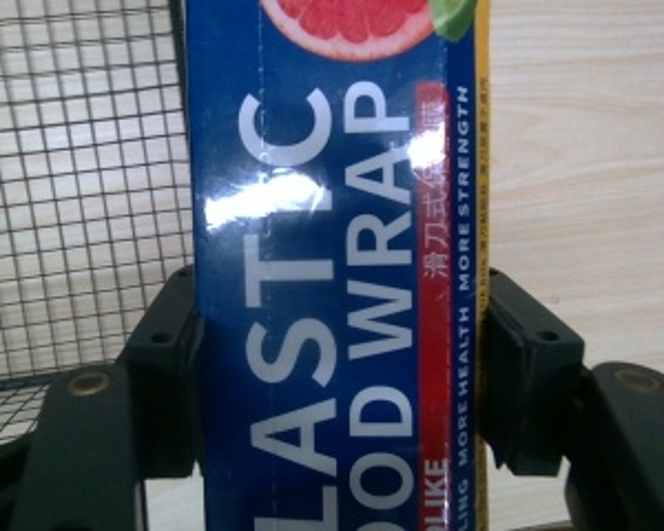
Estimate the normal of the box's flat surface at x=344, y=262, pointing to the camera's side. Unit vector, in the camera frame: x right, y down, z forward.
[0.02, 0.07, -1.00]
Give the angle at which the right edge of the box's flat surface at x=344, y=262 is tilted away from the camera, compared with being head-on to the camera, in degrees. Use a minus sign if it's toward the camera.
3
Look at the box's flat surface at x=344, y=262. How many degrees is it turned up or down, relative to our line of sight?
4 deg down
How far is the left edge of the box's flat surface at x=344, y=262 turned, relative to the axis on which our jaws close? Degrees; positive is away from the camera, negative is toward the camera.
4
